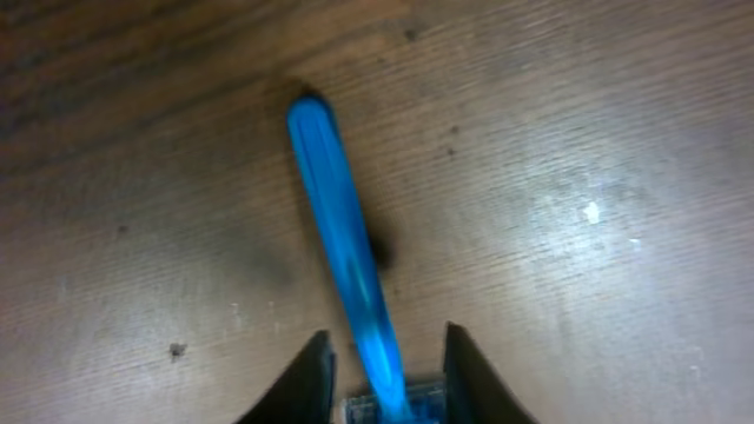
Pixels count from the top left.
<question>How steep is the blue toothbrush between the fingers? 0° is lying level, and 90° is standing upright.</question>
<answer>8°</answer>
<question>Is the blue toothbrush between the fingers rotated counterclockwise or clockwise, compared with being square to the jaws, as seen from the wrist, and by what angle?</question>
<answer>counterclockwise by 14°</answer>
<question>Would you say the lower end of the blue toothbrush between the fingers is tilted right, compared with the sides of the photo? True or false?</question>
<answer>true</answer>
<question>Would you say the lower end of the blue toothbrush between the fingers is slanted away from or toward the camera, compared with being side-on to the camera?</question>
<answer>away from the camera</answer>
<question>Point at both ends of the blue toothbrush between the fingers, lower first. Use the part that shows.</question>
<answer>[399, 423] and [304, 96]</answer>
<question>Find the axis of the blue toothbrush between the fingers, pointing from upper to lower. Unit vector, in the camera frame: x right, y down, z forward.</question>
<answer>(0.24, 0.92, 0.32)</answer>
